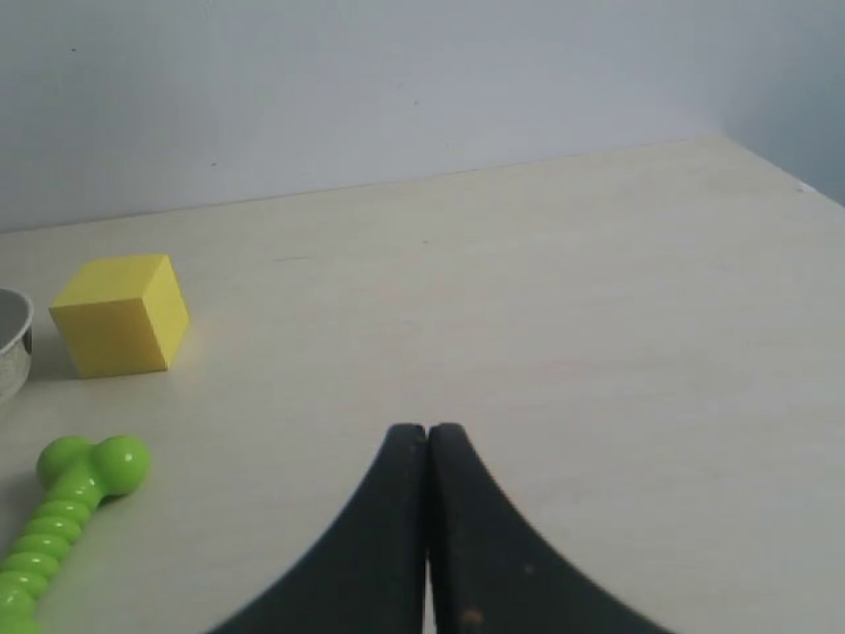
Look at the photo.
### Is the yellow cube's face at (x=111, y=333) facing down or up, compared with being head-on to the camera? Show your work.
Normal (right, down, forward): x=0.06, y=0.47, z=-0.88
Result: Down

